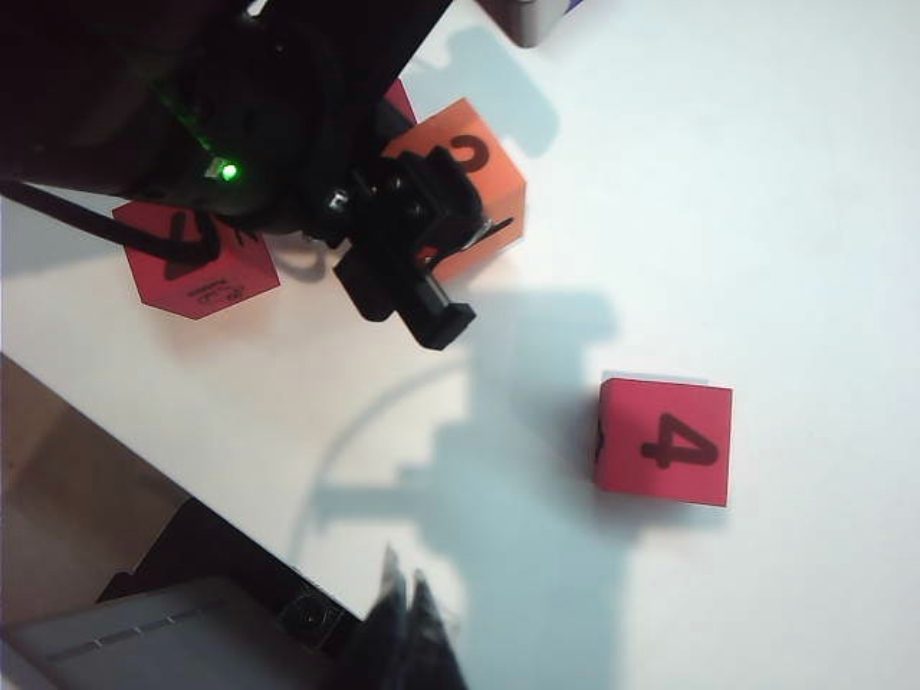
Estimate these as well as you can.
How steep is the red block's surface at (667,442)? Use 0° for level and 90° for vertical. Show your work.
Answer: Normal (right, down, forward): [-0.11, -0.15, -0.98]
Up: [-0.11, -0.13, -0.99]
Result: 1°.
